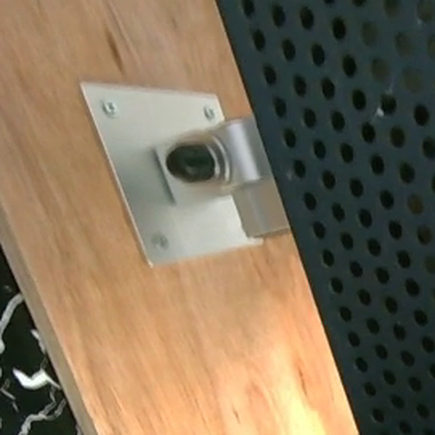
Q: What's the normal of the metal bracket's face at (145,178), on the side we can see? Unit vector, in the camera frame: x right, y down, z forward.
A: (0.67, -0.24, -0.70)
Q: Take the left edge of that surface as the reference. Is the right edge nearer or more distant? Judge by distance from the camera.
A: More distant.
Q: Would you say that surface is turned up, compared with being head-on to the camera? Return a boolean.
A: True
